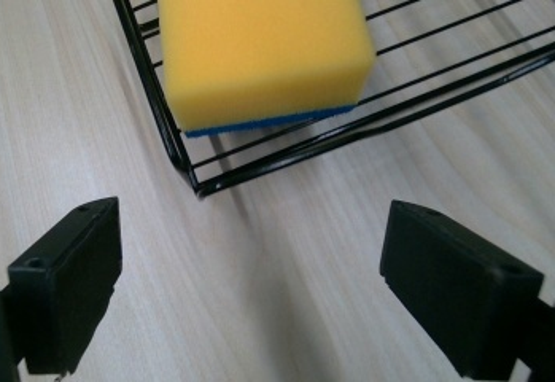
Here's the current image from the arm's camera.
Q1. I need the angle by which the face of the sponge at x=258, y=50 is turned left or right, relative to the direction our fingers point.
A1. 7° left

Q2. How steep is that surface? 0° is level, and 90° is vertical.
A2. 4°

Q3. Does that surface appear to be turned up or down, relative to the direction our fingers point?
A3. up

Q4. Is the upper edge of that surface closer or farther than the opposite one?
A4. farther

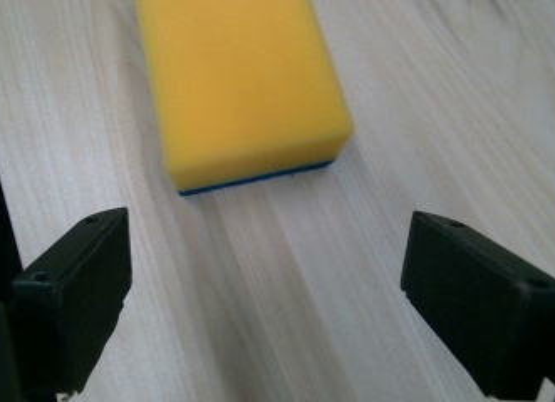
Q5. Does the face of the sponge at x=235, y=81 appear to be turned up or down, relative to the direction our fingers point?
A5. up

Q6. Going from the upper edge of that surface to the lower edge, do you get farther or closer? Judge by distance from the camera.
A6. closer

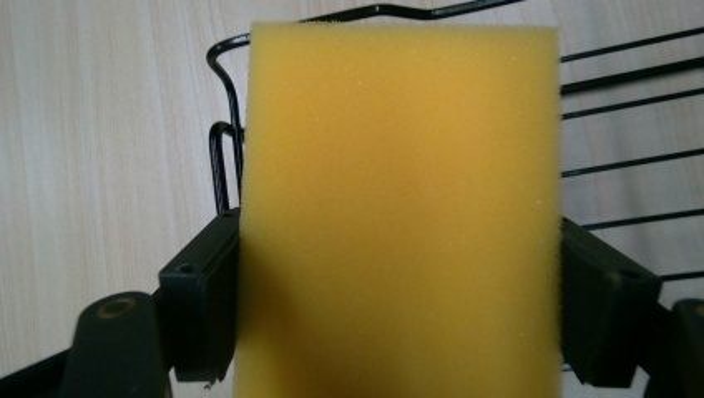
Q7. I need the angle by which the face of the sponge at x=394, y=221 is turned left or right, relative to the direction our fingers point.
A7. 2° left

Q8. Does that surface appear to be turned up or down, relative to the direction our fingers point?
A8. up

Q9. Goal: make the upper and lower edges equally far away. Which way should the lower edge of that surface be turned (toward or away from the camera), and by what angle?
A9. turn it 3° toward the camera

